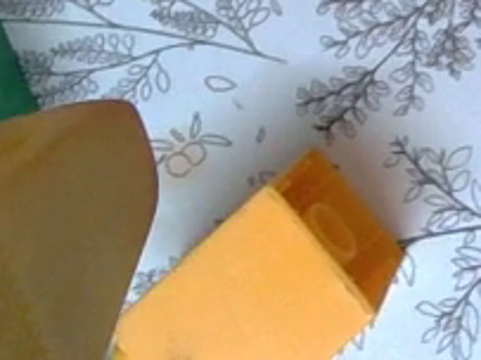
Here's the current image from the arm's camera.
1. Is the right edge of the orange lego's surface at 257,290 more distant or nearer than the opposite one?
nearer
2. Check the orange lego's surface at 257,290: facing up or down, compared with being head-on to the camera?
down
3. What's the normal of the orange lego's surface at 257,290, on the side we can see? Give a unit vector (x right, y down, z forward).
[-0.33, 0.22, -0.92]
